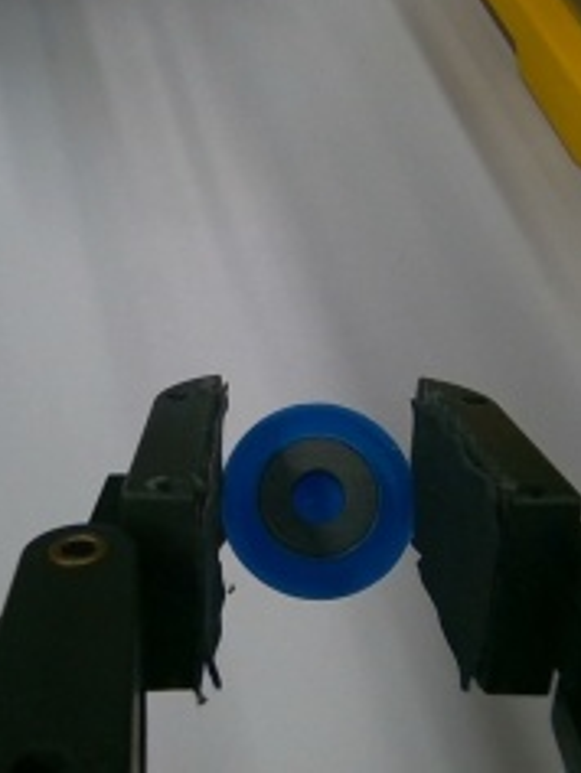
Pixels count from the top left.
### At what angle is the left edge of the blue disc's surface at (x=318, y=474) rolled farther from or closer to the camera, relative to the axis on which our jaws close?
farther by 5 degrees

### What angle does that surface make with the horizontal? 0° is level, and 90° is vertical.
12 degrees

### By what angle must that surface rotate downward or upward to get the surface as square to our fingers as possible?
turn it down by 30 degrees

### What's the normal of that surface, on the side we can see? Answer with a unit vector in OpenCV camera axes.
[-0.03, -0.19, -0.98]

